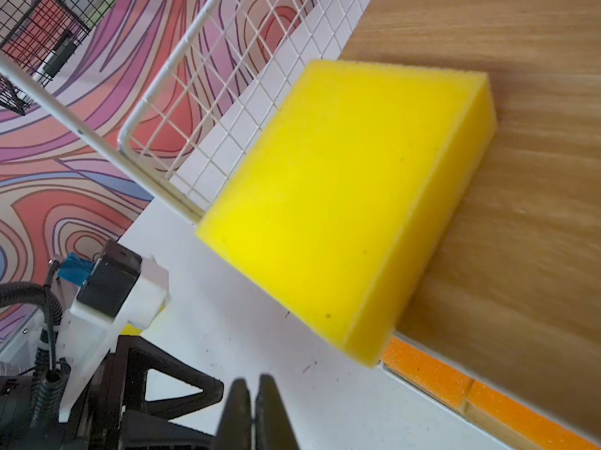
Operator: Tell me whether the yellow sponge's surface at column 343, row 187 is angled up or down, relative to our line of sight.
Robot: up
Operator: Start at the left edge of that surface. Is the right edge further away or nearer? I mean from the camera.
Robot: nearer
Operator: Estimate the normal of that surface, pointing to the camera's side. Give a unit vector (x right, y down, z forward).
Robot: (-0.48, -0.41, -0.77)
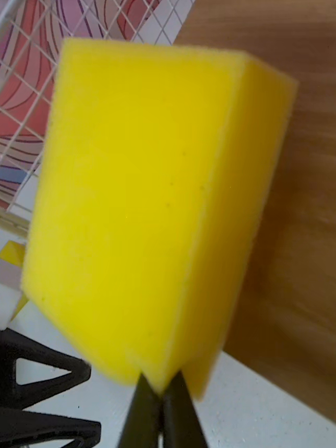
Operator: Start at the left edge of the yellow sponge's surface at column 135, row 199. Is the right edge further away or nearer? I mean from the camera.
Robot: nearer
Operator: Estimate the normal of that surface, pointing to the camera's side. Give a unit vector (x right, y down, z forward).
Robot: (-0.54, 0.04, -0.84)
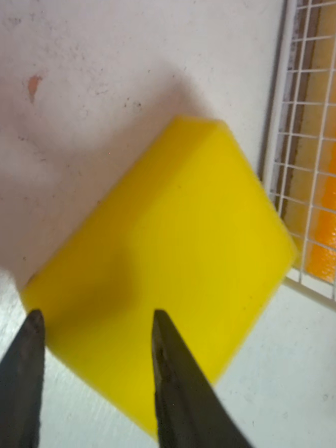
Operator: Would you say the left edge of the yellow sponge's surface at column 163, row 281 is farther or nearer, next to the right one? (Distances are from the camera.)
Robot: nearer
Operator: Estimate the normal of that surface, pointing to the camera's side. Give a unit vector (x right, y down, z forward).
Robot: (0.54, 0.30, -0.79)
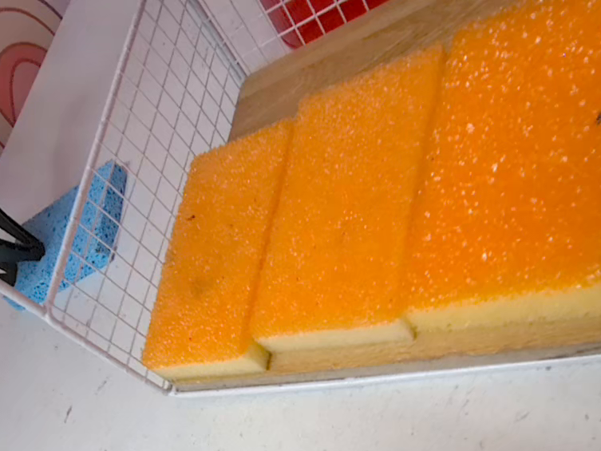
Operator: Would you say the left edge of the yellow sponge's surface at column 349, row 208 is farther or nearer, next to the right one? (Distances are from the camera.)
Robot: farther
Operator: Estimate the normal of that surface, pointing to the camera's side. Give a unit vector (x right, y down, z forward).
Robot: (-0.54, -0.57, -0.62)
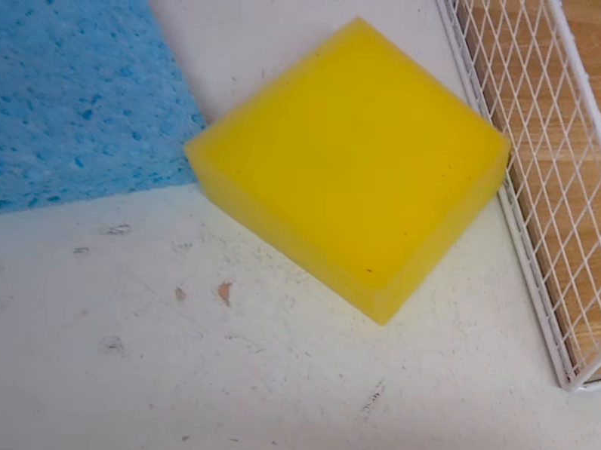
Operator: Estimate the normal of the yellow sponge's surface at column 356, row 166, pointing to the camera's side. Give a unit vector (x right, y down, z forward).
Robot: (-0.10, -0.54, -0.84)
